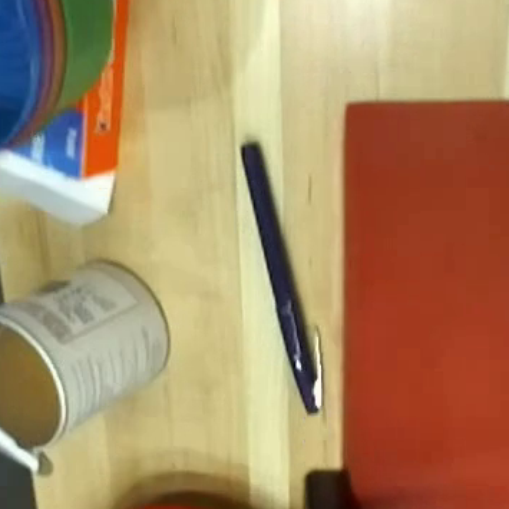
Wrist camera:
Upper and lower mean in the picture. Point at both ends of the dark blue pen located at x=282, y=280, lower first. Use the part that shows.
x=316, y=412 and x=247, y=143
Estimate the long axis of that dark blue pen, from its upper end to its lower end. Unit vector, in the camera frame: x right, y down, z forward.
[0.25, 0.95, 0.18]
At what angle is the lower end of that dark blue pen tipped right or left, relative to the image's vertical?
14° right
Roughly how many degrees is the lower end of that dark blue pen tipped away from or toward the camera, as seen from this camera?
12° away
